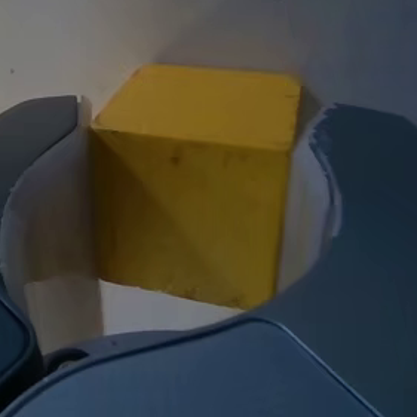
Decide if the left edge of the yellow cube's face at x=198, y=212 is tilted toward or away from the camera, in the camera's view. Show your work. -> Normal (right, down, forward): [-0.17, 0.41, -0.89]
Result: Away from the camera.
